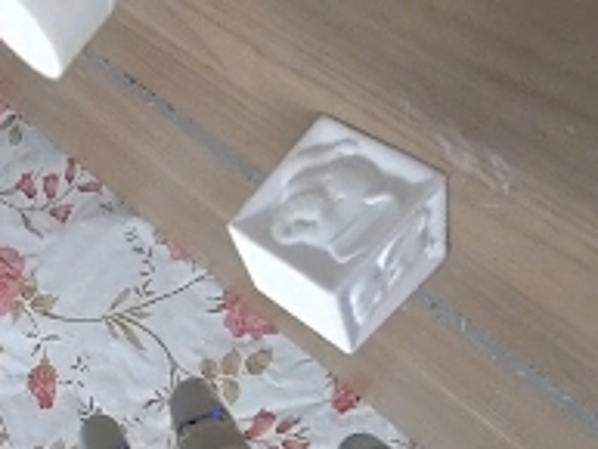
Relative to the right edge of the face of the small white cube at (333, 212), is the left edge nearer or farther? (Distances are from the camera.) Farther.
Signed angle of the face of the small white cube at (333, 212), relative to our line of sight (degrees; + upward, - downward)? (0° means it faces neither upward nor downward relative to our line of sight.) 31
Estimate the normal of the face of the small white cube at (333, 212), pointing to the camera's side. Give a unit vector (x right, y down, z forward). [-0.17, -0.51, -0.85]
